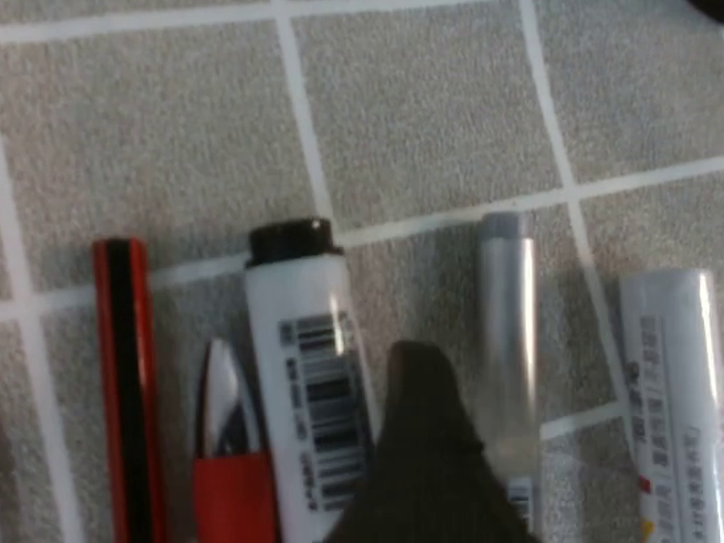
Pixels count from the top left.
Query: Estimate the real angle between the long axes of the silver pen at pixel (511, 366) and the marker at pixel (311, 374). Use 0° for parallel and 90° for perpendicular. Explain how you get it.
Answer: Ends: upper (506, 212); lower (517, 531)
Axis, lower to upper (right, down, forward): [0.00, -0.99, 0.11]
Other ends: upper (294, 220); lower (328, 541)
Other axis, lower to upper: [-0.11, -0.99, 0.08]
Result: 7 deg
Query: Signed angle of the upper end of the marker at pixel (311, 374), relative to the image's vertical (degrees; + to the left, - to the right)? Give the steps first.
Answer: Ends: upper (294, 220); lower (328, 541)
Result: 6
